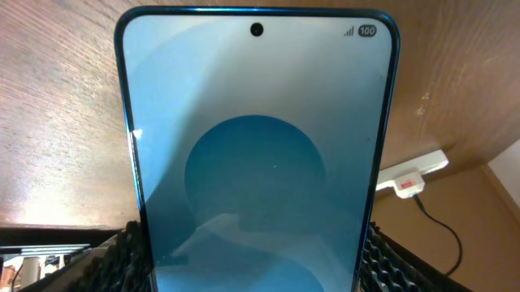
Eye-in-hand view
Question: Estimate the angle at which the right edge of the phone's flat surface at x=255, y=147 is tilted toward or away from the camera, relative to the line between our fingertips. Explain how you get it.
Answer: Normal (right, down, forward): x=0.00, y=0.34, z=-0.94
Line between the fingertips: x=1.00, y=0.01, z=0.00
Result: 0°.

